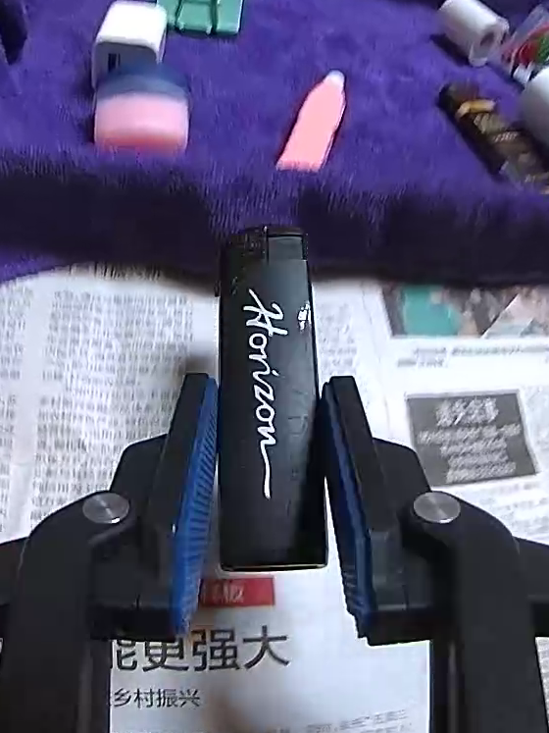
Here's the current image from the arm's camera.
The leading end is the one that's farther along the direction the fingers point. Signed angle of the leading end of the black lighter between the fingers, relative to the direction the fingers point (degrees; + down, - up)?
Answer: -47
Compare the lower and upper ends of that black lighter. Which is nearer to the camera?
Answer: lower
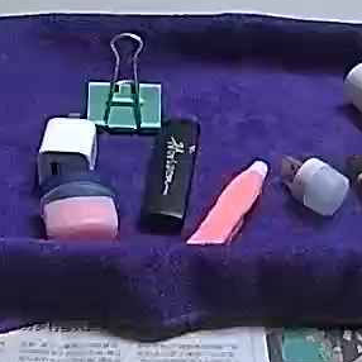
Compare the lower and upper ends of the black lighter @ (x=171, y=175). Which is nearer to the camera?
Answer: lower
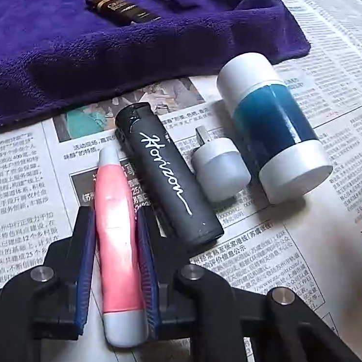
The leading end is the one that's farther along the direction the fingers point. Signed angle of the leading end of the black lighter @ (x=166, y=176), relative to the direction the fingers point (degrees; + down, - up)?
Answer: -38
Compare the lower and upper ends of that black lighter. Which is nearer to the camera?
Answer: lower
